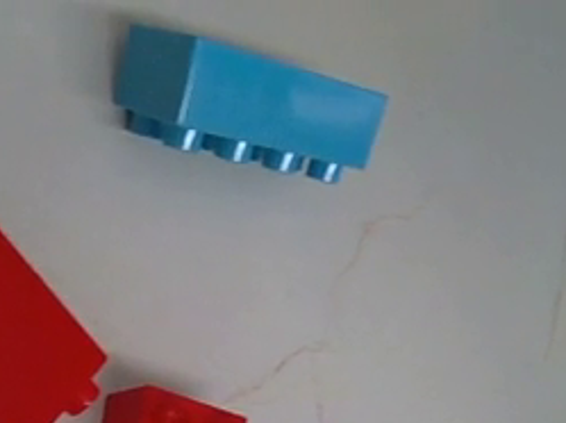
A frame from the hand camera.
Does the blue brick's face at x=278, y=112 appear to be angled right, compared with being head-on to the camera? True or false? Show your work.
Normal (right, down, forward): [0.61, 0.22, -0.76]
Result: True
